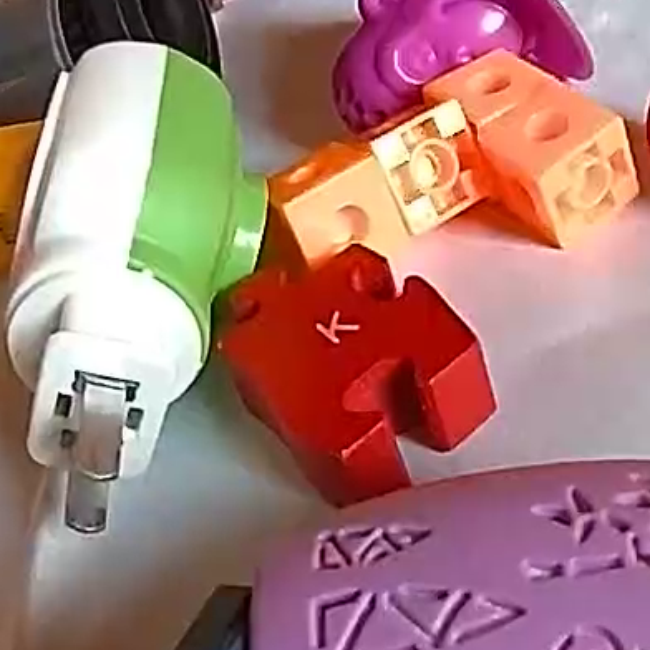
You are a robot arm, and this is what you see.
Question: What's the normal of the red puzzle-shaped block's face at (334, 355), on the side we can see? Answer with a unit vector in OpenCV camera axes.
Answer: (-0.29, -0.71, -0.64)

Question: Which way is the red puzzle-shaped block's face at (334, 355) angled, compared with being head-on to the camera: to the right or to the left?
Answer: left

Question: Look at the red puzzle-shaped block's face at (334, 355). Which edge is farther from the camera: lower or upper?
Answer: upper

